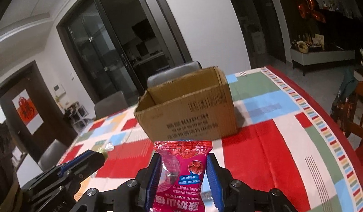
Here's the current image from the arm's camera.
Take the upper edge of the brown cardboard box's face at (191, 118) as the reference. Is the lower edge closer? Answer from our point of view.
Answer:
no
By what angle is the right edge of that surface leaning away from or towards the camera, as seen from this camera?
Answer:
0 deg
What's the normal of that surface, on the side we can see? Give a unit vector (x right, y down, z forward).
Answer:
x=-0.05, y=0.53, z=-0.85
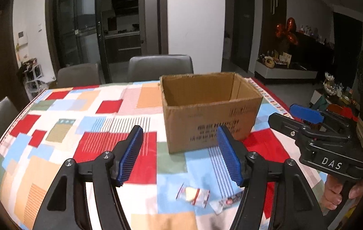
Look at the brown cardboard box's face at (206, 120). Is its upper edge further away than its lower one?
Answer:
no
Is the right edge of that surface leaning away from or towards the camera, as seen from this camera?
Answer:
away
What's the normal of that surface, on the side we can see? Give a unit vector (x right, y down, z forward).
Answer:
x=0.16, y=0.64, z=-0.75
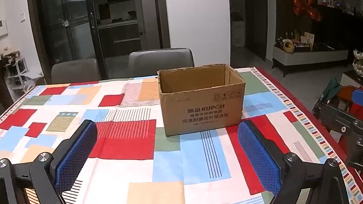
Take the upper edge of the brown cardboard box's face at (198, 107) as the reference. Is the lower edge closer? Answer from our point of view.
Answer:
no
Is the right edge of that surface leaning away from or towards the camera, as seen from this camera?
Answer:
away
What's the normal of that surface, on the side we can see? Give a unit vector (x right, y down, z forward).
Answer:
x=0.13, y=0.57, z=-0.81
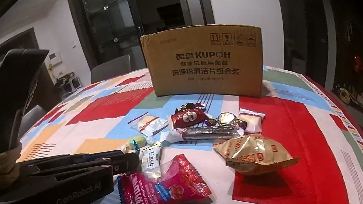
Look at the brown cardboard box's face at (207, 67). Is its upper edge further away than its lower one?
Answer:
no
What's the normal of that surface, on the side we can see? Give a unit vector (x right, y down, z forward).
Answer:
x=-0.24, y=0.46, z=-0.86
